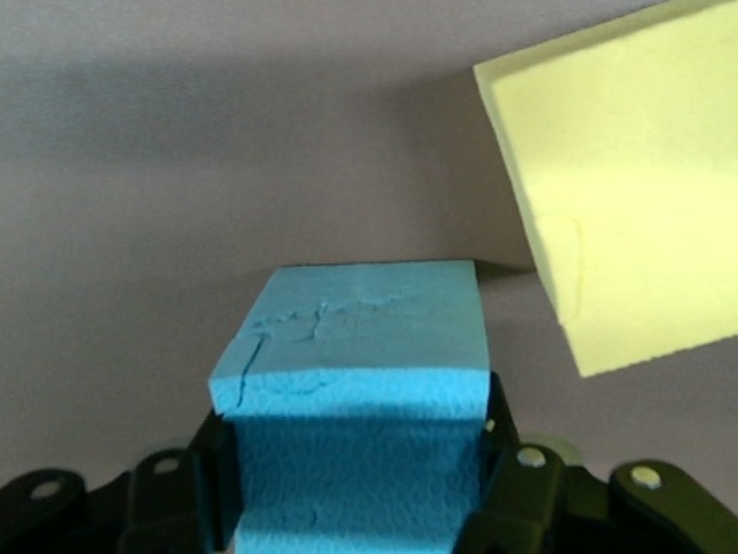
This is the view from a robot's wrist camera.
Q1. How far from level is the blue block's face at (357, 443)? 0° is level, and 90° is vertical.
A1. 3 degrees

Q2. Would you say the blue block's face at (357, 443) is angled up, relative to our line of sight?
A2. no

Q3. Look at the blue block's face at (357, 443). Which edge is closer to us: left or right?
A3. right

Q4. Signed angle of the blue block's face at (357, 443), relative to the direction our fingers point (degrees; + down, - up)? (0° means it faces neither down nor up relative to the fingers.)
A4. 3

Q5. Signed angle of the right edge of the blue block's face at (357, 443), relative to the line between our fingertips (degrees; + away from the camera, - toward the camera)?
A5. -4

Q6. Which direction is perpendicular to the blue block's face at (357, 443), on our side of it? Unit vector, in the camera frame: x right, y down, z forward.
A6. (-0.11, 0.33, -0.94)

